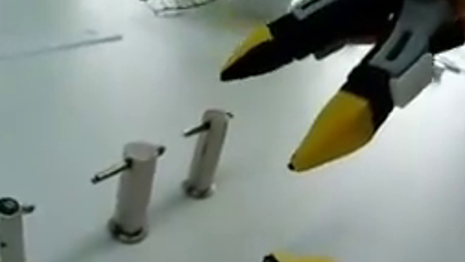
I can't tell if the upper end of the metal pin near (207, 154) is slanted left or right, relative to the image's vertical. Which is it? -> Right
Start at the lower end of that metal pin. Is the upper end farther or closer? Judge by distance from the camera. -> Closer
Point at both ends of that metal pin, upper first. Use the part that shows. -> (217, 109) and (195, 198)
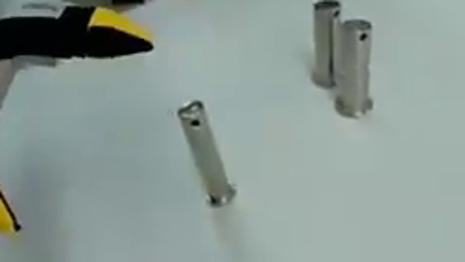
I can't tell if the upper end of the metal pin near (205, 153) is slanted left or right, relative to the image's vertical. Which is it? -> Left
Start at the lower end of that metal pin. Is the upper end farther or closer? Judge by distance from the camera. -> Closer
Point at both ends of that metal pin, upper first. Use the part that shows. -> (189, 102) and (224, 204)
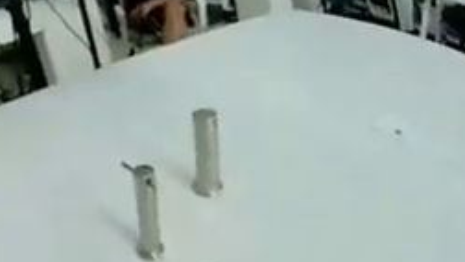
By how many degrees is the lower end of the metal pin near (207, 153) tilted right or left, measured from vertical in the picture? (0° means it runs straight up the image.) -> 2 deg right
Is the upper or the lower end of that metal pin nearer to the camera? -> Upper
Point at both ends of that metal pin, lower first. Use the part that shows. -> (207, 196) and (204, 109)
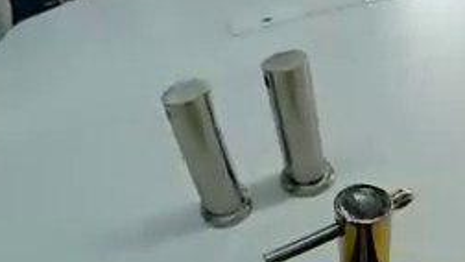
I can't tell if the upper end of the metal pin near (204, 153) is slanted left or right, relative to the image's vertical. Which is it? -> Left
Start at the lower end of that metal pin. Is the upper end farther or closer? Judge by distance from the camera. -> Closer
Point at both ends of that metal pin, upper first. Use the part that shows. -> (179, 82) and (233, 224)
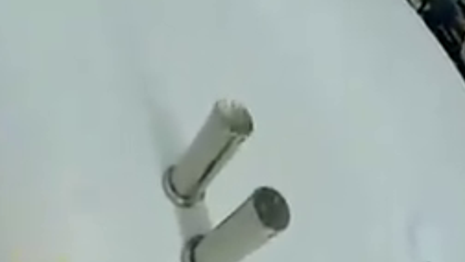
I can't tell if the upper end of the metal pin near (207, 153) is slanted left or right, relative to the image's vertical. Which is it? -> Right
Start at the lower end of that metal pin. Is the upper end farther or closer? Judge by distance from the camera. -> Closer
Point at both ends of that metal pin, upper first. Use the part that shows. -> (241, 105) and (171, 201)
